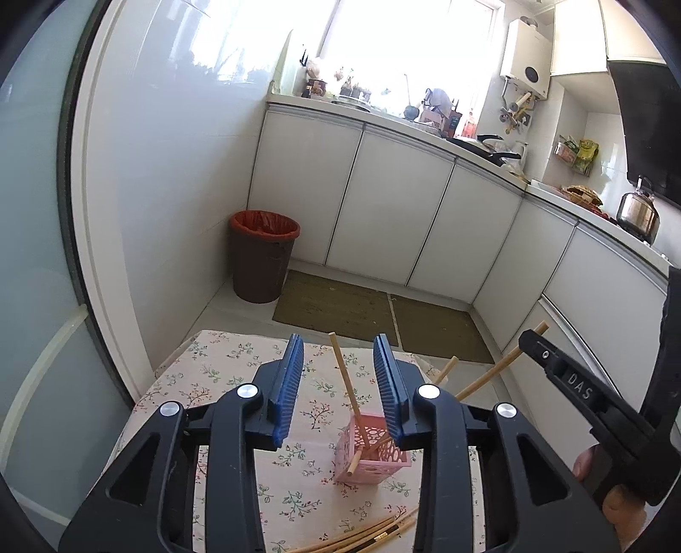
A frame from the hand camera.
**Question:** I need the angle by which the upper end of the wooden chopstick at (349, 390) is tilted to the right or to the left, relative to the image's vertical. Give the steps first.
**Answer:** Ends: upper (332, 332); lower (367, 447)
Result: 17 degrees left

